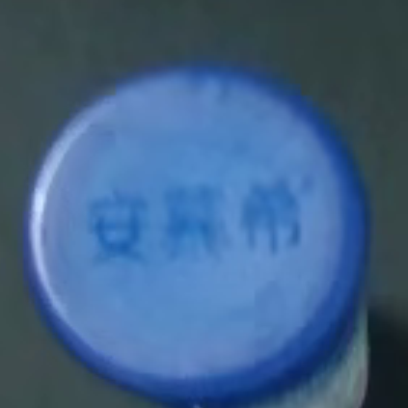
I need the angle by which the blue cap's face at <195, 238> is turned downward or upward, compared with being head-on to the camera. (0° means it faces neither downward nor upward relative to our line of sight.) 11° up
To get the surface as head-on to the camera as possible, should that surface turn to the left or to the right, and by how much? Turn it 5° right
